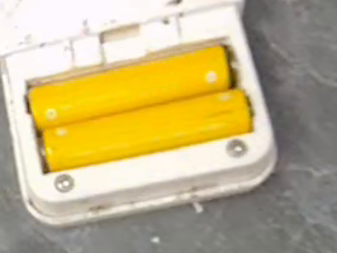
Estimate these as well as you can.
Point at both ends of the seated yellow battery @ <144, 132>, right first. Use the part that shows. <250, 109> and <43, 153>
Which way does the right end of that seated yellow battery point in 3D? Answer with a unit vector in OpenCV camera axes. (0.97, -0.20, 0.15)
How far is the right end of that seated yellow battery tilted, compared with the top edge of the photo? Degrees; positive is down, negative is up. -12
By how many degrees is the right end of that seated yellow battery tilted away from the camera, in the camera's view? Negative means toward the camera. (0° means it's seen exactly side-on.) 7
